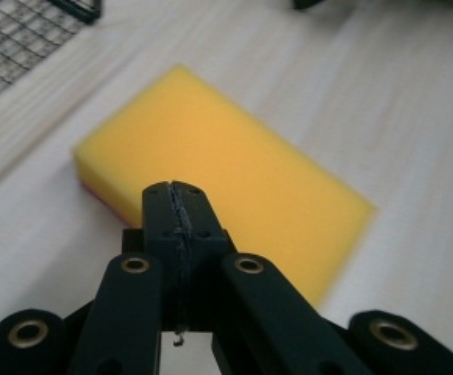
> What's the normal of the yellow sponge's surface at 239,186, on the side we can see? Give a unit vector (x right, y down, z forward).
[0.33, -0.41, -0.85]
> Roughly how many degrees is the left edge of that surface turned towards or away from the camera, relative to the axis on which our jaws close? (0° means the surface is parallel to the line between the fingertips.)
towards by 6 degrees
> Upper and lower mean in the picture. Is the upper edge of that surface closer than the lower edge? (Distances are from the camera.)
no
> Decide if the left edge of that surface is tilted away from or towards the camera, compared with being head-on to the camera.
towards
